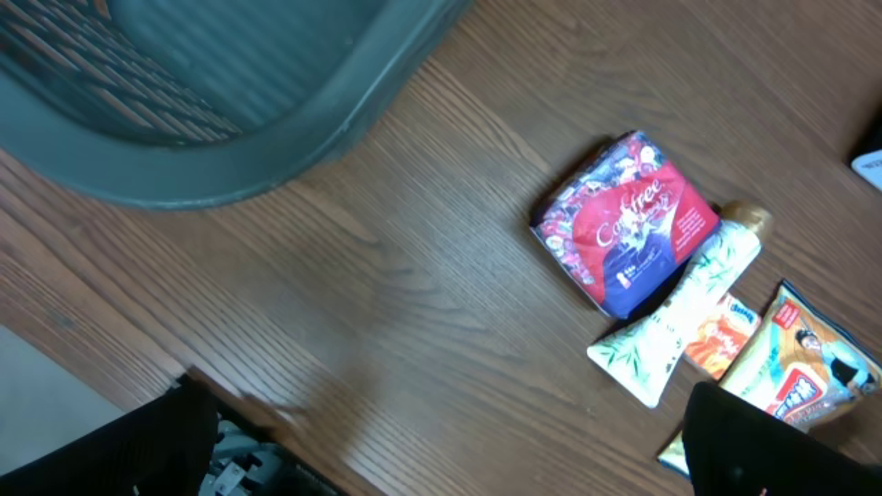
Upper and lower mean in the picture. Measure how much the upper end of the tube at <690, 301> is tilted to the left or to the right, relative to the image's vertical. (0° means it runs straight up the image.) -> 38° right
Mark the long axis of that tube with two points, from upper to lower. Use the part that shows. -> <763, 209> and <623, 386>
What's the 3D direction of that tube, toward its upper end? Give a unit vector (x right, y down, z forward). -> [0.65, -0.76, 0.05]
